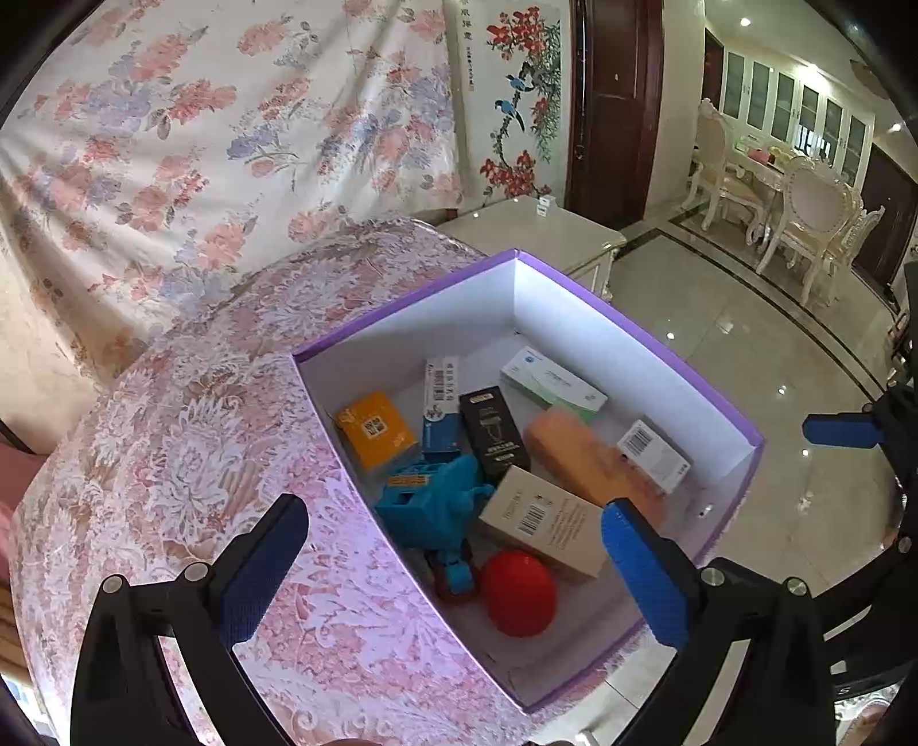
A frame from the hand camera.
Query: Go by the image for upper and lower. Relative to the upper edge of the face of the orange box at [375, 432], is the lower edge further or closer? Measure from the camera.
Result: closer
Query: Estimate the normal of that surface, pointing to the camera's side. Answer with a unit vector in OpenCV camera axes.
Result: [-0.09, -0.62, -0.78]
